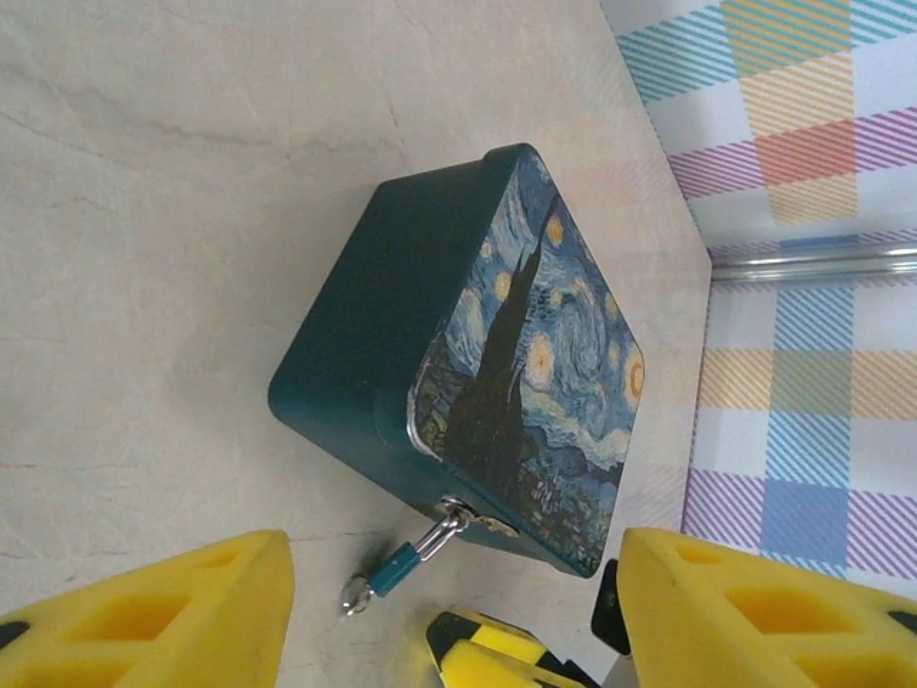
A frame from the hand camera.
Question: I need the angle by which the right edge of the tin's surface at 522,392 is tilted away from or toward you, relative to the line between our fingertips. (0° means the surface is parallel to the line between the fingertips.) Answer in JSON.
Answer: {"direction": "away", "degrees": 52}

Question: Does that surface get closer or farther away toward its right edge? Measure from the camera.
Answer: farther away

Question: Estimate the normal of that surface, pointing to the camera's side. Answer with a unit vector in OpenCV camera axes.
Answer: x=0.80, y=0.02, z=-0.60

